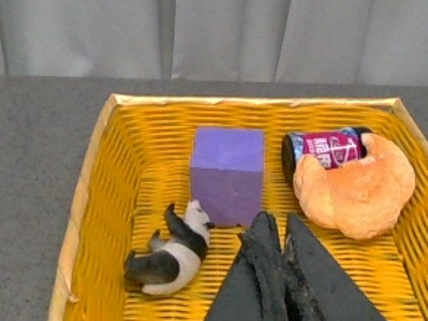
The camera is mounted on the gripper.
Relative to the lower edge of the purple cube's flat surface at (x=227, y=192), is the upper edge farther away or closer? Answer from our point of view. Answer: closer
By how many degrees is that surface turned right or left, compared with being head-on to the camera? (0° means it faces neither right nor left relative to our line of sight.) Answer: 3° left
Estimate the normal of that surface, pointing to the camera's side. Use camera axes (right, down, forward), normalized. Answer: [-0.06, 0.61, -0.79]
